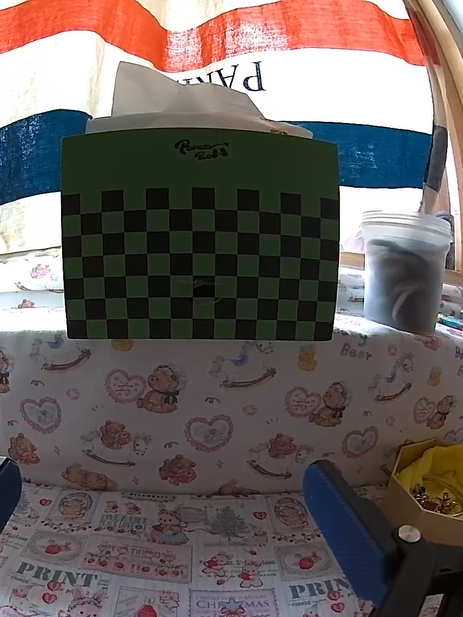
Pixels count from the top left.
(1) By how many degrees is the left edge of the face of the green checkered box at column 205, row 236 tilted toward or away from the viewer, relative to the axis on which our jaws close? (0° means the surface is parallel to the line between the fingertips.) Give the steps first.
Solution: Normal (right, down, forward): [0.14, 0.19, -0.97]
Line between the fingertips: [0.97, 0.03, 0.22]
Result: 4 degrees away from the viewer
